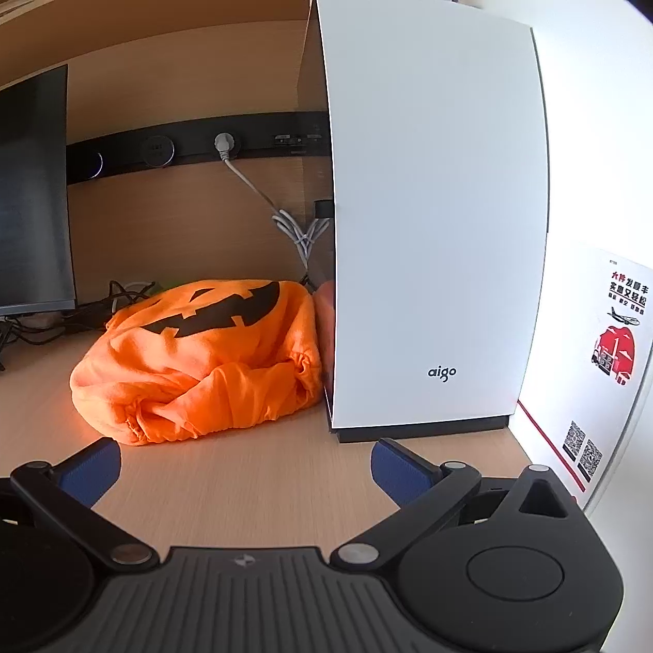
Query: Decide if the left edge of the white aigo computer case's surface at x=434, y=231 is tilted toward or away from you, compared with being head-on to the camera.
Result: Toward
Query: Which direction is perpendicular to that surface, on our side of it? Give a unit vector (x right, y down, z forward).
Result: x=0.12, y=0.34, z=-0.93
